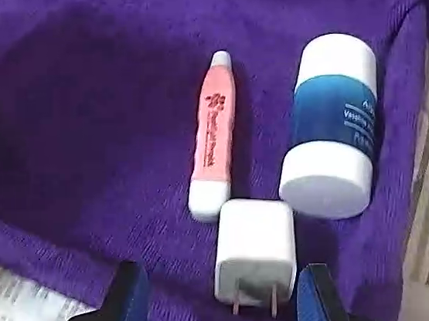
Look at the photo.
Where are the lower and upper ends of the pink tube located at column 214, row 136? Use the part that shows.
column 207, row 221 and column 222, row 51

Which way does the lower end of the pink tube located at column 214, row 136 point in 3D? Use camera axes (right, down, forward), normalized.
(-0.07, 0.85, -0.52)

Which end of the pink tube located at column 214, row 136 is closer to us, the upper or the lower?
the lower end

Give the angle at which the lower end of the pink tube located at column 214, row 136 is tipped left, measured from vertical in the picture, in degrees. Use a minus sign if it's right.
5

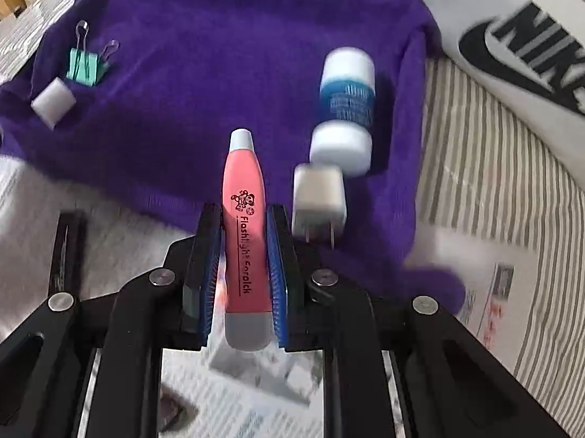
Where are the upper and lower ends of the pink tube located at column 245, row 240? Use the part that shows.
column 241, row 129 and column 250, row 350

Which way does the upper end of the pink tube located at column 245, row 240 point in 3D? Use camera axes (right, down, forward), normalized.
(-0.09, -0.97, 0.23)

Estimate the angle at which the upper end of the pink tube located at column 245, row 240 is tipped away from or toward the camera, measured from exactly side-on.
11 degrees away from the camera

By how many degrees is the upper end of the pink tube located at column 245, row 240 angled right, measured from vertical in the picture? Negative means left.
-2

